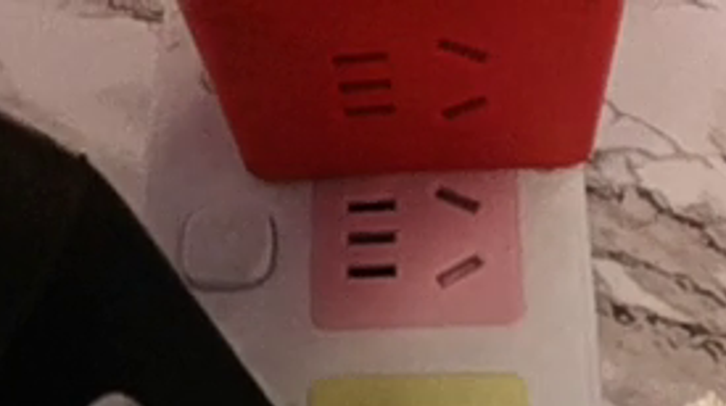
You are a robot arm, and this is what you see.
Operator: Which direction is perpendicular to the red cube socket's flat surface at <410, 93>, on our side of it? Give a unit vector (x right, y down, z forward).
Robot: [0.03, 0.85, -0.52]
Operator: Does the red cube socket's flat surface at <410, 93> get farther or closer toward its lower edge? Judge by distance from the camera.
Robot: farther
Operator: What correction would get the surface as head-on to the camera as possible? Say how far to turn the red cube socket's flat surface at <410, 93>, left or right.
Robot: turn it 5 degrees left
